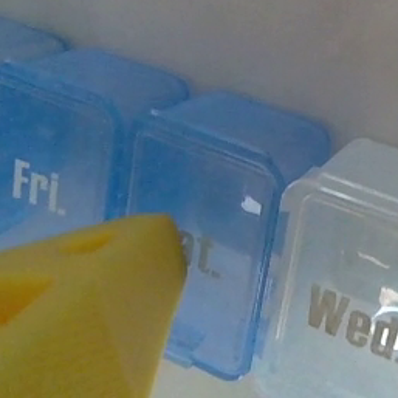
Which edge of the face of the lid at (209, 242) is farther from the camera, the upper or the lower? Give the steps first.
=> Normal (right, down, forward): (-0.52, 0.34, -0.78)
Result: Lower
